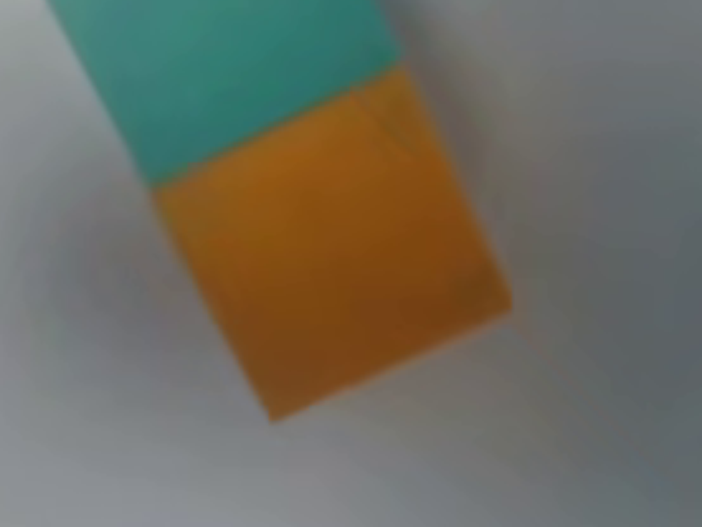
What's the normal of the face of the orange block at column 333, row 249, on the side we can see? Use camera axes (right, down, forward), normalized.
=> x=0.20, y=0.37, z=-0.91
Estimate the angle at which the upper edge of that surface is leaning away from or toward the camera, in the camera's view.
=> 22° toward
